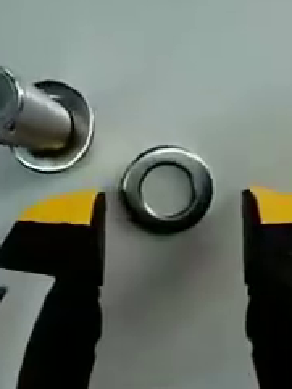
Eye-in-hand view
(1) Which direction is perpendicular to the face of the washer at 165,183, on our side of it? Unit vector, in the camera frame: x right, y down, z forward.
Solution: [0.00, 0.12, -0.99]
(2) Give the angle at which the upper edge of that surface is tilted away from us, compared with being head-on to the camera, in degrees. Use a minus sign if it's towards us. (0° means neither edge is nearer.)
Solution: -5
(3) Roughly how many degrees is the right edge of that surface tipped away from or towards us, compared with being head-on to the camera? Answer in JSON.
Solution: {"direction": "away", "degrees": 3}
